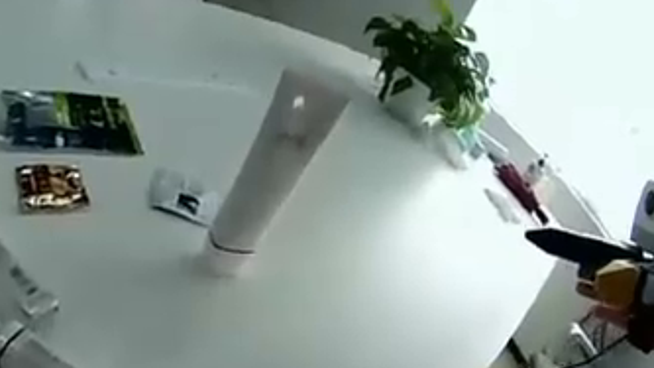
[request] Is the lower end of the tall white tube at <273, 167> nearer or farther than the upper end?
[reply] Farther.
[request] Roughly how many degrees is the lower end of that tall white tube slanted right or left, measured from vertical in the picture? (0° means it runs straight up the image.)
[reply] Left by 30°.
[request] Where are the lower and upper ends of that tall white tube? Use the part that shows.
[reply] <220, 256> and <324, 78>
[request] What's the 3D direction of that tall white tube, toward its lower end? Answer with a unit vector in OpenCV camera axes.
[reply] (-0.53, 0.76, 0.39)
